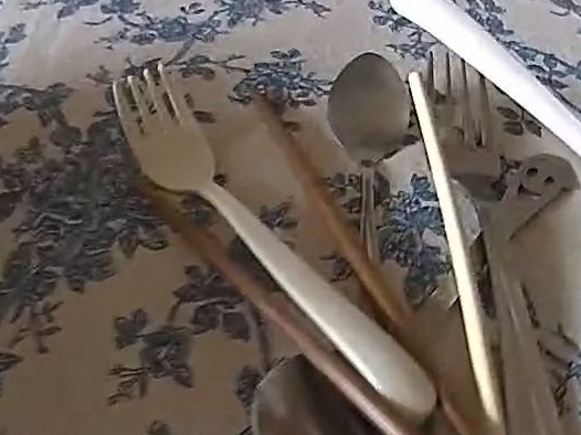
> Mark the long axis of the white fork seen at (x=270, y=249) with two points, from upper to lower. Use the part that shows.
(x=109, y=86) and (x=431, y=413)
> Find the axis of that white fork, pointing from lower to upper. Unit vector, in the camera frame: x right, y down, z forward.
[-0.56, -0.53, 0.64]
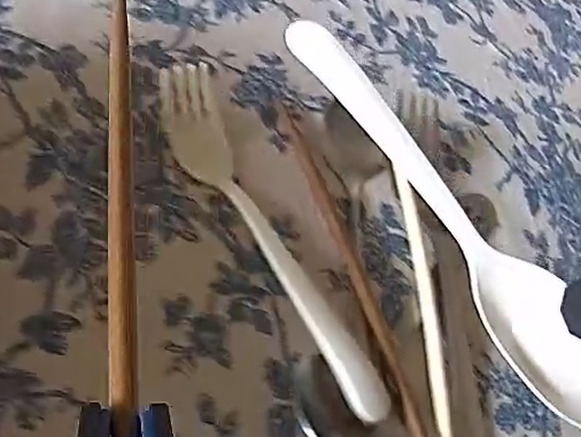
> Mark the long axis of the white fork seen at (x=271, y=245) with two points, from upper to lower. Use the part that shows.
(x=154, y=75) and (x=382, y=419)
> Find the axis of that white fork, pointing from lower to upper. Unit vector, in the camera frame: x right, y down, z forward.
[-0.52, -0.74, 0.41]
